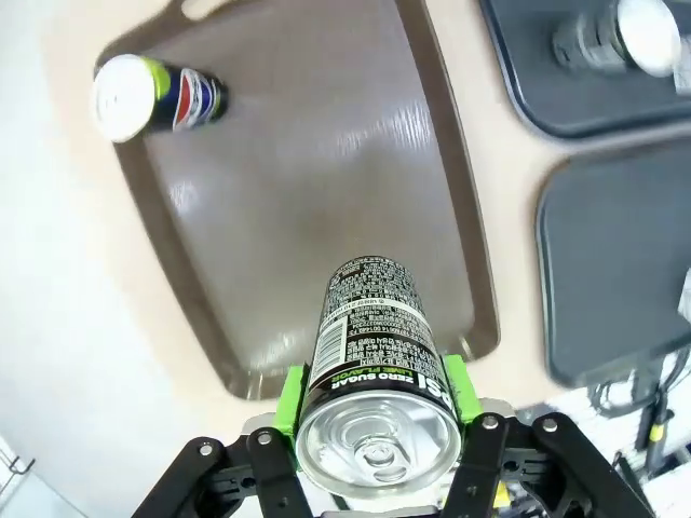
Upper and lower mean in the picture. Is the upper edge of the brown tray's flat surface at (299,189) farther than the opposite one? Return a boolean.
false

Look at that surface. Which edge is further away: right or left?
left

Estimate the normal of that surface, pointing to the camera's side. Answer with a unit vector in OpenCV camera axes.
(-0.08, 0.38, -0.92)

